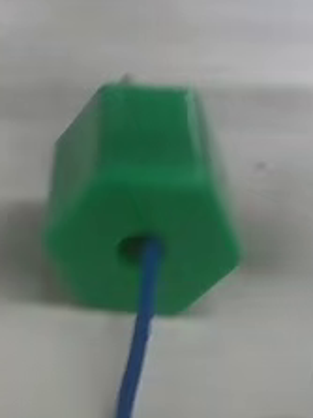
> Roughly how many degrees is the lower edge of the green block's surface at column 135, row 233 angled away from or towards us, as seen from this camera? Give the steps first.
Normal (right, down, forward): [0.02, 0.57, -0.82]
Result: 36 degrees away from us
